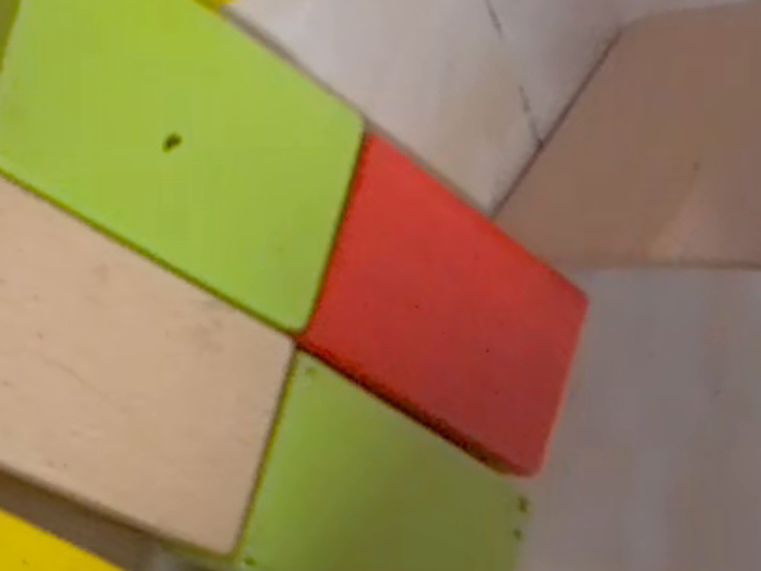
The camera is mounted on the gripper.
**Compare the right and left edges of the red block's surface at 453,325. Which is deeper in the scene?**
Right.

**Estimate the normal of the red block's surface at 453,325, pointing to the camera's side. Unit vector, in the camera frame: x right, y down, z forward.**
(0.80, 0.05, -0.60)

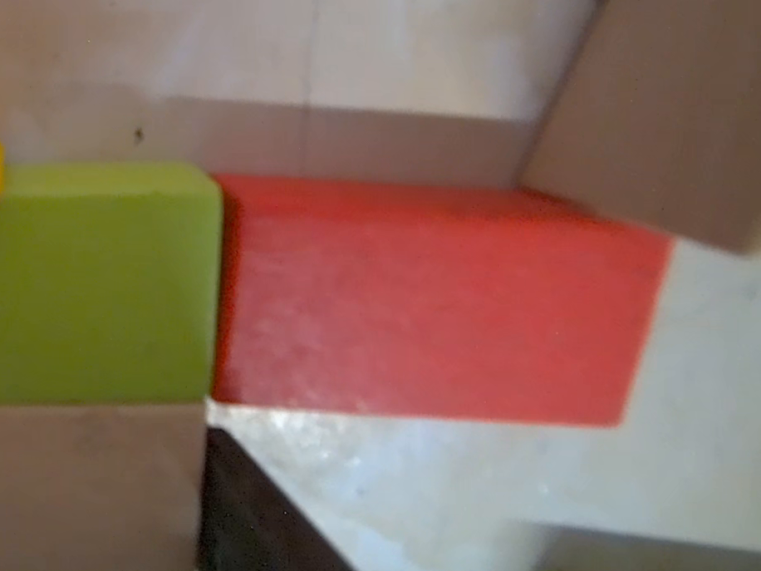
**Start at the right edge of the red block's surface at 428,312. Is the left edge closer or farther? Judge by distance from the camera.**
Closer.

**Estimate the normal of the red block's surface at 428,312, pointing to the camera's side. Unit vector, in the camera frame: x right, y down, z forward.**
(0.51, 0.40, -0.76)

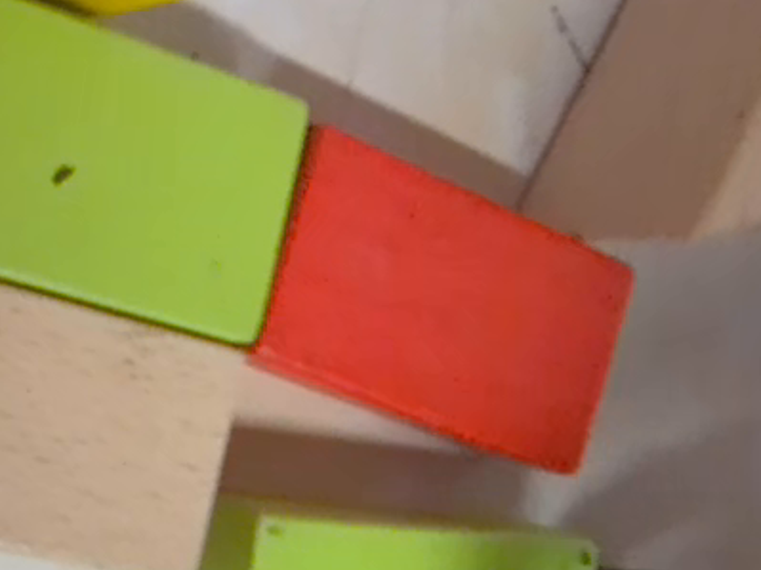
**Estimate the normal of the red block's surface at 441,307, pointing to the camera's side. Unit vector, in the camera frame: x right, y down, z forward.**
(0.69, 0.08, -0.72)

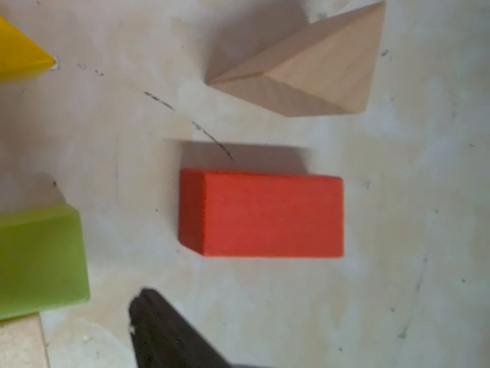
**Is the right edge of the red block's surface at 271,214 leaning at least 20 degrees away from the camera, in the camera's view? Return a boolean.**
True

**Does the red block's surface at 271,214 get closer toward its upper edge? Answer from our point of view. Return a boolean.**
True

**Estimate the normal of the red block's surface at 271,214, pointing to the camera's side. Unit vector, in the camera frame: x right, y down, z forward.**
(0.67, 0.10, -0.74)

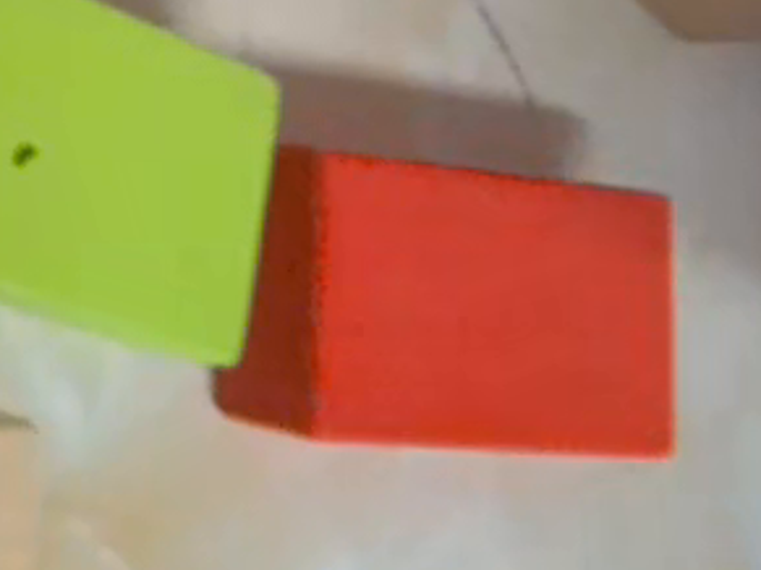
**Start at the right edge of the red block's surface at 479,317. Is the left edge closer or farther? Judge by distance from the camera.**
Closer.

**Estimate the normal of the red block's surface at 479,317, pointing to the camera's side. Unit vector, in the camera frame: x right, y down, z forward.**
(0.77, 0.07, -0.64)

